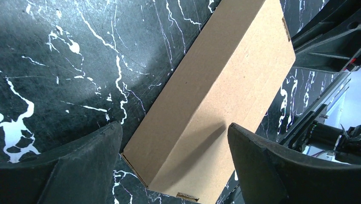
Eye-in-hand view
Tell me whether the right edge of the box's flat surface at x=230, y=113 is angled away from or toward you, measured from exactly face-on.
Away.
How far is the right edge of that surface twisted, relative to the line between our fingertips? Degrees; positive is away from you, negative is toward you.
36
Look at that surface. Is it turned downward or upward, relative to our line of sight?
Down.
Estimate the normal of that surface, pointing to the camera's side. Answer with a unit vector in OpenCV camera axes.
[0.61, 0.25, -0.75]
